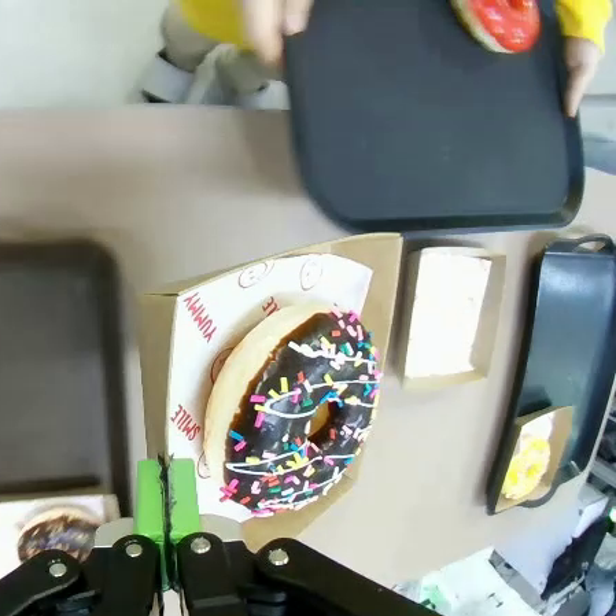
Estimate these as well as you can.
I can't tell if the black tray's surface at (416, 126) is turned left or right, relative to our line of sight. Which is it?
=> Right
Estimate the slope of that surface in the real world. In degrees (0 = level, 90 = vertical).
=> 3°
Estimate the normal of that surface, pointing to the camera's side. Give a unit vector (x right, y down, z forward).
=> [0.43, 0.29, -0.86]
